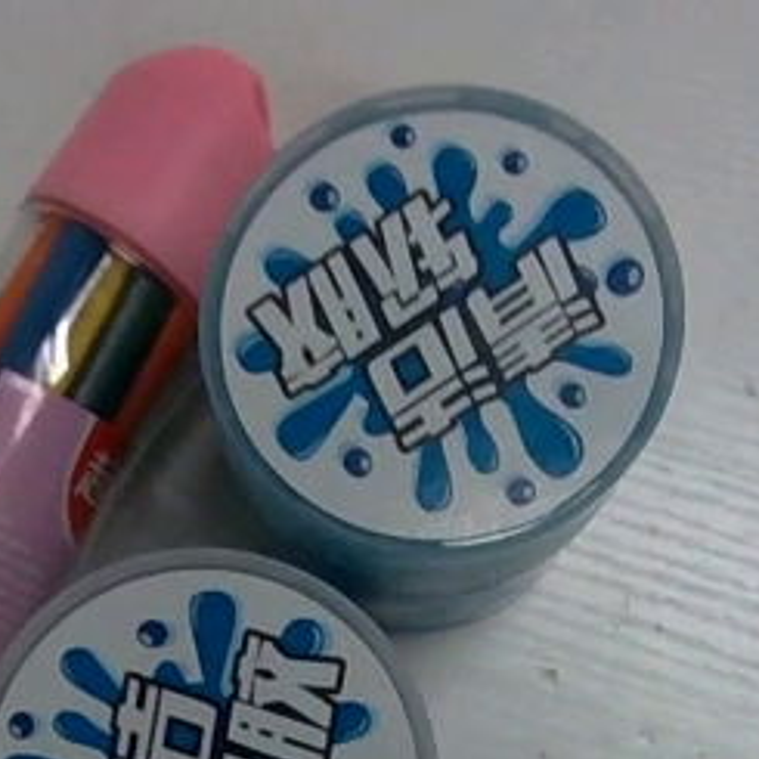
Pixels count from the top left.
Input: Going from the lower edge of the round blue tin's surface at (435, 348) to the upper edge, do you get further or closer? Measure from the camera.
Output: Further.
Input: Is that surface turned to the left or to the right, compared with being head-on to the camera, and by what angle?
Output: 5° right.
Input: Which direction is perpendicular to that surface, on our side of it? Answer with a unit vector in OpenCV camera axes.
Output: x=0.03, y=-0.34, z=-0.94
